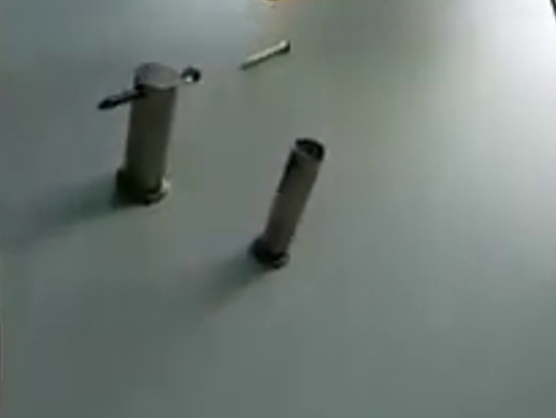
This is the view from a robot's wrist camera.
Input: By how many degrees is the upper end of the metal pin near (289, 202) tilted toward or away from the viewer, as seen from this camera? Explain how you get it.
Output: Ends: upper (312, 139); lower (265, 265)
Axis, lower to upper (right, down, forward): x=0.23, y=-0.67, z=-0.71
Result: 45° toward the viewer
